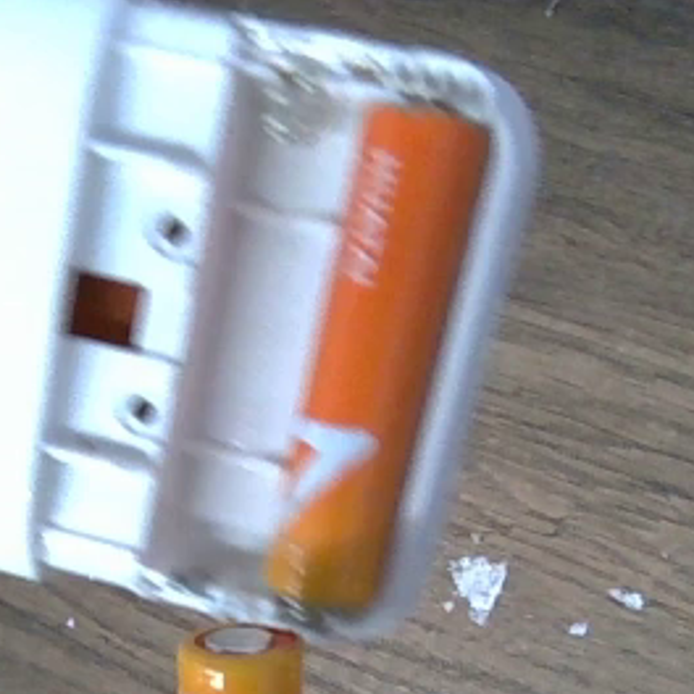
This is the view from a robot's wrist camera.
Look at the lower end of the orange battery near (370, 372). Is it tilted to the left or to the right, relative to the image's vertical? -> left
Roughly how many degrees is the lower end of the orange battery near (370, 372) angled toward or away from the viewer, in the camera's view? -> 3 deg away
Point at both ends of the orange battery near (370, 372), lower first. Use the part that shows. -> (316, 607) and (431, 108)
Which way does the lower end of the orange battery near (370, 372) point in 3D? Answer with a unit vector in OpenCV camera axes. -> [-0.21, 0.98, 0.03]
